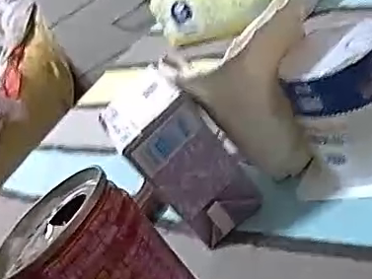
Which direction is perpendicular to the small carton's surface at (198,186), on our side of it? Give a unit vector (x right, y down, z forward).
[0.30, 0.37, -0.88]

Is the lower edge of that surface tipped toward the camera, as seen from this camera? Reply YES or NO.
NO

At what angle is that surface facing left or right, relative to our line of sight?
Right by 21 degrees.

